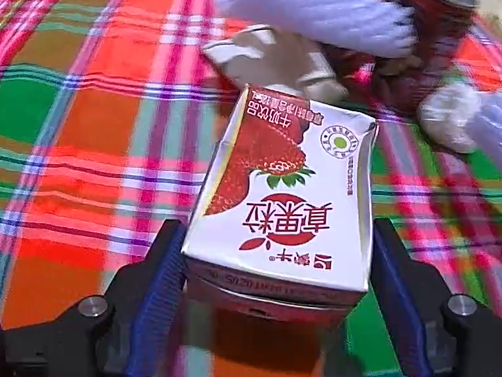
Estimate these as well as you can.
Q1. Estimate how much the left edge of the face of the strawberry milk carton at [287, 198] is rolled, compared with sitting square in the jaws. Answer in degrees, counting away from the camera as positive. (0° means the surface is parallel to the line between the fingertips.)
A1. -8

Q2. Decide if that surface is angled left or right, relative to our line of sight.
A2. Right.

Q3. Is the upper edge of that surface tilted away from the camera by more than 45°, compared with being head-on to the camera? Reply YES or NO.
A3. NO

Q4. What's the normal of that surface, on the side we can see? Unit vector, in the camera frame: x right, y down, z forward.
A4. (0.09, -0.61, -0.79)

